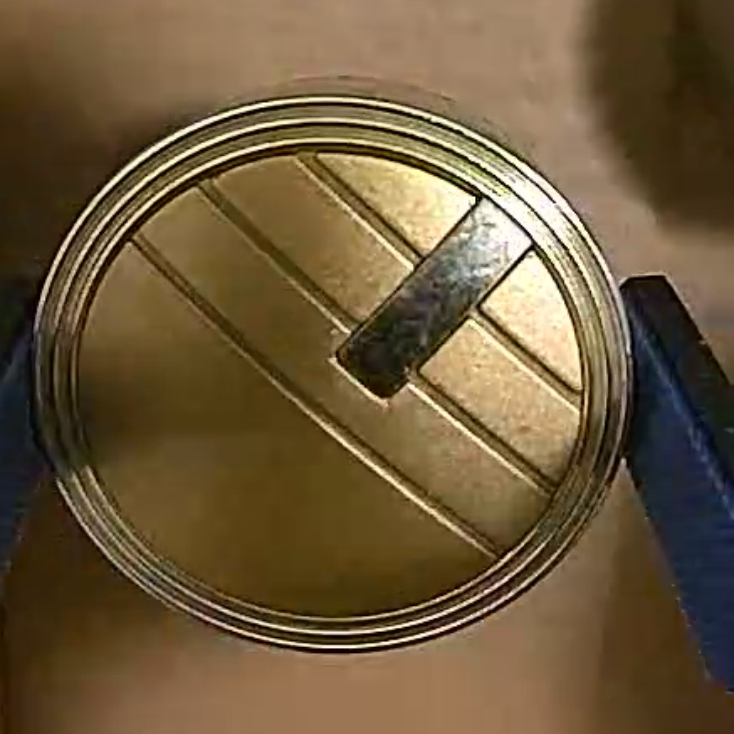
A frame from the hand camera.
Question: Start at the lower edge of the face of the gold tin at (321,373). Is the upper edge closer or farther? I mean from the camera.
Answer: closer

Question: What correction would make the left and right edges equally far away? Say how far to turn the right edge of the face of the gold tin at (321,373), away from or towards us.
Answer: turn it towards us by 1 deg

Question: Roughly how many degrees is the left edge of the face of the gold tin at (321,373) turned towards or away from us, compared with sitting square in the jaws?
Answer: 0 deg

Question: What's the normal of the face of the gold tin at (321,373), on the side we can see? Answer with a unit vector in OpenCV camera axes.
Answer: [0.07, 0.21, -0.98]

